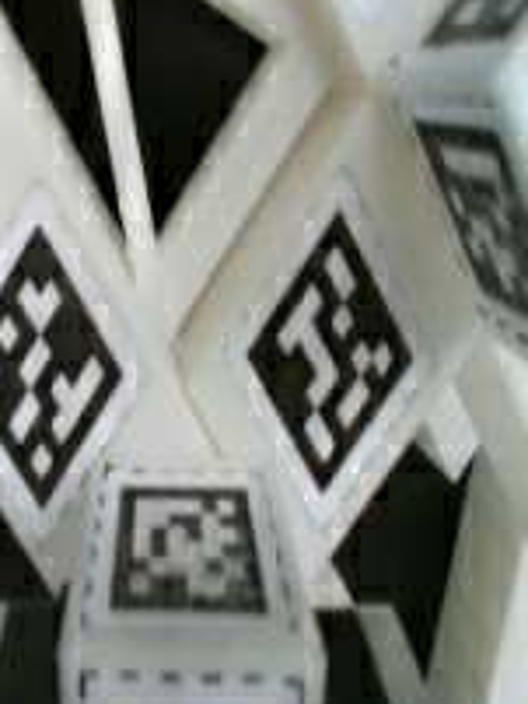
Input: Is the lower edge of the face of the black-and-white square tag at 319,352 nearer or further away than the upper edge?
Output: Further away
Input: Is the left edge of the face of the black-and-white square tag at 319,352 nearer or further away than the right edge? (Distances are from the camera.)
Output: Nearer
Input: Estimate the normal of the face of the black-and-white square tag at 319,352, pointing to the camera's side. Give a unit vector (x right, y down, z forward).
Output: x=0.23, y=0.25, z=-0.94
